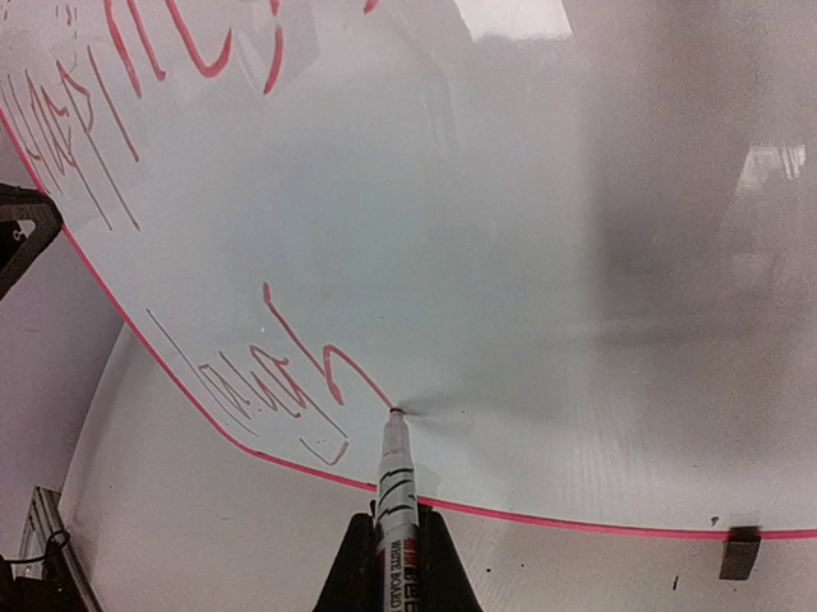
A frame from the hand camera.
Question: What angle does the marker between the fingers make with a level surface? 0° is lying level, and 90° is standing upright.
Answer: 42°

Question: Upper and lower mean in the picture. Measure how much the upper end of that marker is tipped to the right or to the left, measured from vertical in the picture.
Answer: 0°

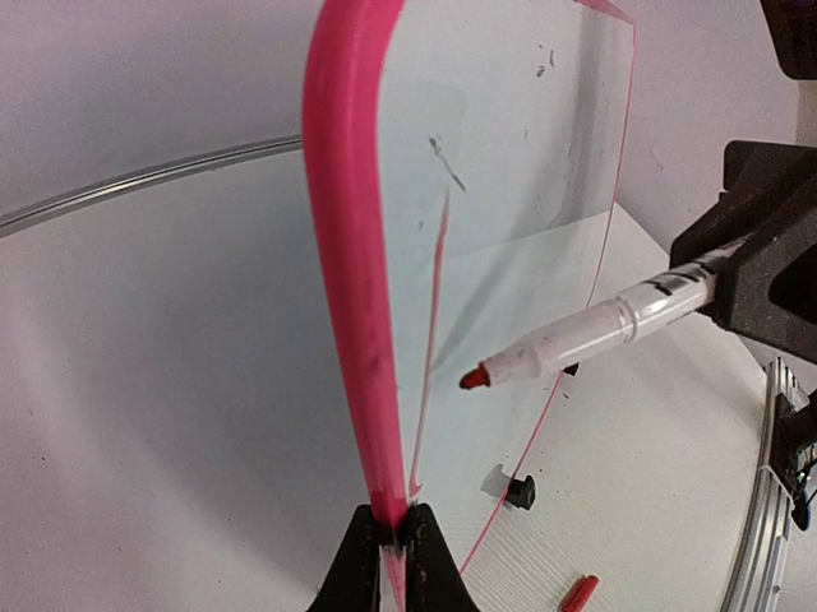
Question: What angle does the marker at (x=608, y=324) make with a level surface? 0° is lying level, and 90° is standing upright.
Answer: 27°

